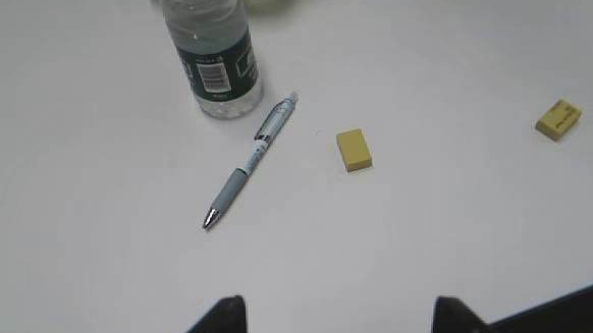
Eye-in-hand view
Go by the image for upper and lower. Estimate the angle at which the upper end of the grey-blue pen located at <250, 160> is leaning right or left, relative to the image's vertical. 33 deg right
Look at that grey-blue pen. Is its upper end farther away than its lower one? yes
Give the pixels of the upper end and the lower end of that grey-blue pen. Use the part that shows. <294, 92> and <206, 229>
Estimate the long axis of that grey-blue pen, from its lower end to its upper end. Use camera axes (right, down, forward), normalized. [0.43, -0.75, 0.51]
